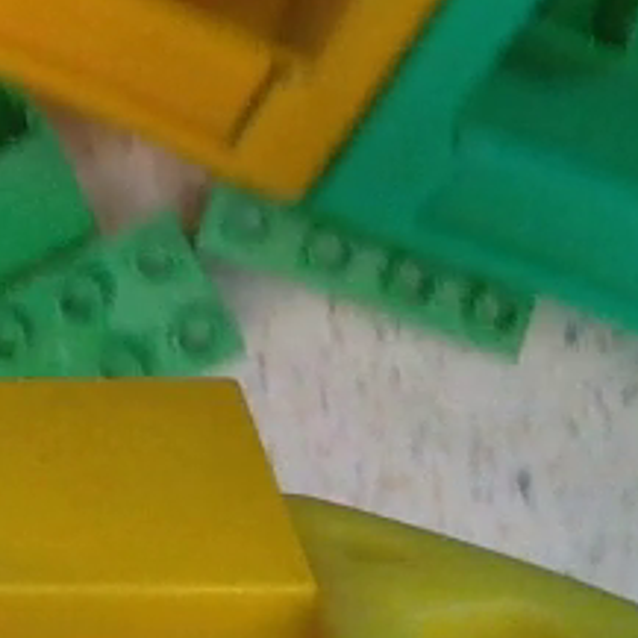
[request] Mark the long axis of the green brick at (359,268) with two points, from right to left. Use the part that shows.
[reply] (525,330) and (205,212)
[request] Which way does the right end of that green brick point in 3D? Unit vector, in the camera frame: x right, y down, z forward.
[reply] x=0.91, y=0.33, z=0.24
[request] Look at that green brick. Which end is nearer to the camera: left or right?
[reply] Left
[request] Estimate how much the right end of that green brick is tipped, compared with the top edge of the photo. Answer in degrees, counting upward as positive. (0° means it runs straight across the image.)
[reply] -20
